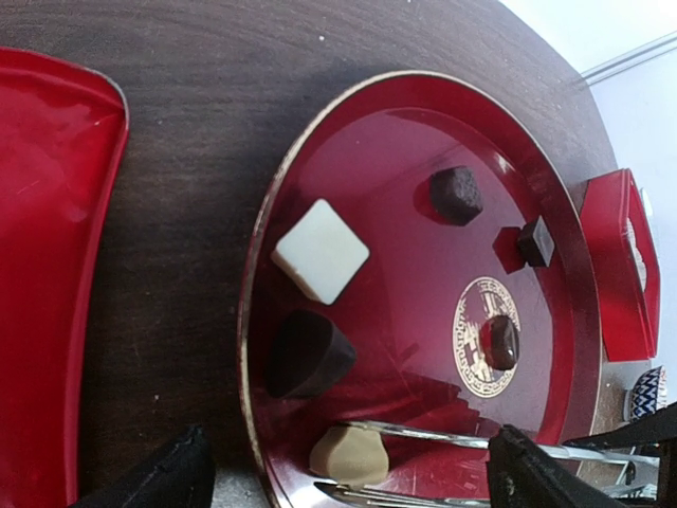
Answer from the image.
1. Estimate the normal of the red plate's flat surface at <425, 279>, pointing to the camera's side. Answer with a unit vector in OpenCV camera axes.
(0.54, -0.19, -0.82)
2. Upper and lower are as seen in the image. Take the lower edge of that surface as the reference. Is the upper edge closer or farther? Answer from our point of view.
Farther.
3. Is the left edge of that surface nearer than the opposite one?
Yes.
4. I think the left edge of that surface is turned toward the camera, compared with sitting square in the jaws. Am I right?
Yes.
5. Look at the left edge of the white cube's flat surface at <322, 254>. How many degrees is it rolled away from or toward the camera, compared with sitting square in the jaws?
Toward by 33°.
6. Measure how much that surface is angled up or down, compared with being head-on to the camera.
Up by 13°.
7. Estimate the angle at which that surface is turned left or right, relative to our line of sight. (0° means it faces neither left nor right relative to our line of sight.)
Right by 29°.
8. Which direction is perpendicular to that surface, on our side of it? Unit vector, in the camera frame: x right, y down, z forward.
(0.52, -0.20, -0.83)
